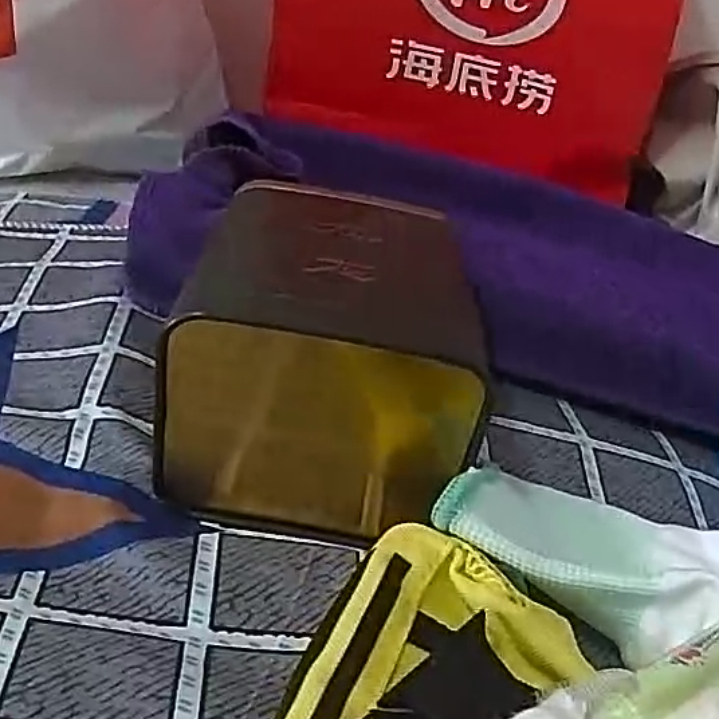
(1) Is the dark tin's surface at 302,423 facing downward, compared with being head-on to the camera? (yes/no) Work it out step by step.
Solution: Normal (right, down, forward): x=-0.04, y=0.48, z=-0.88
Result: Yes.
